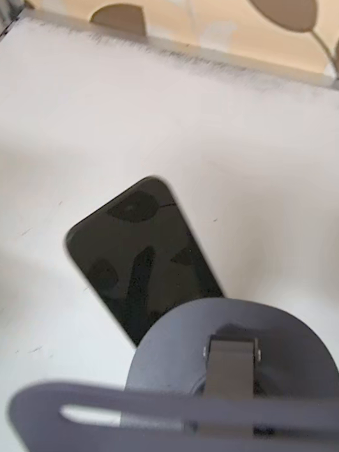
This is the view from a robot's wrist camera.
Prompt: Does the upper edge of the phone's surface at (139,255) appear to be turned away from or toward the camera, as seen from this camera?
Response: Toward

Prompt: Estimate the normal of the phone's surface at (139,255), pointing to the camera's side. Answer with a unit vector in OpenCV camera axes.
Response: (0.33, 0.31, -0.89)

